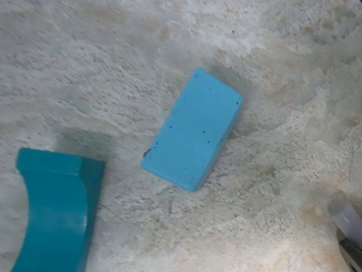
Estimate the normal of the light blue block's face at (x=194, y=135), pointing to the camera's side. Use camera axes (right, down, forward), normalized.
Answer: x=-0.14, y=-0.16, z=-0.98
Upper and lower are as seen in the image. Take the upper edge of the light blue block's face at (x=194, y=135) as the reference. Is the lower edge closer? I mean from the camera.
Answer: yes
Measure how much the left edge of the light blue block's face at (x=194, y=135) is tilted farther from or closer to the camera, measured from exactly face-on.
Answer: 5° farther from the camera
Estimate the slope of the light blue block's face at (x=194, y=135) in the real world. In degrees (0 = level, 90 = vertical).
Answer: 1°
